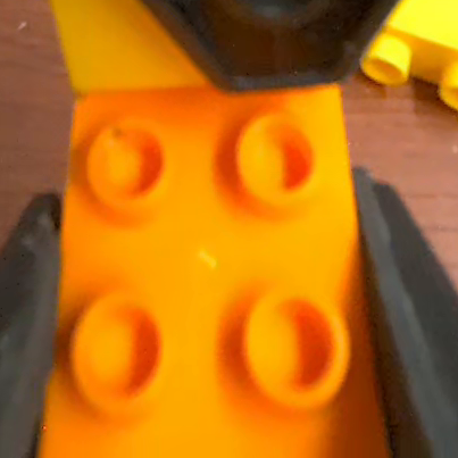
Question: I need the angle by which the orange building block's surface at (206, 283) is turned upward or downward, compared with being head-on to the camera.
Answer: 7 deg upward

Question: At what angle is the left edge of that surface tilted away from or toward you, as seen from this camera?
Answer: 2 deg away from me

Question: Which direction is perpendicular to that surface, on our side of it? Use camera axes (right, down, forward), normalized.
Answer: x=-0.01, y=-0.17, z=-0.98

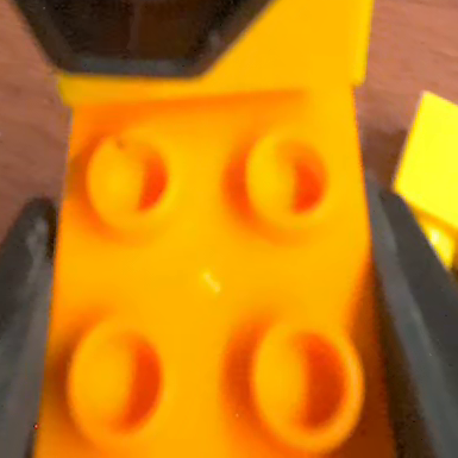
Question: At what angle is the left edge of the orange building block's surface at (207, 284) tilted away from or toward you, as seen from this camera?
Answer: 3 deg away from me

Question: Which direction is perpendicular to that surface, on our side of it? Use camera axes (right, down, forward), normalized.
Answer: x=-0.02, y=-0.32, z=-0.95

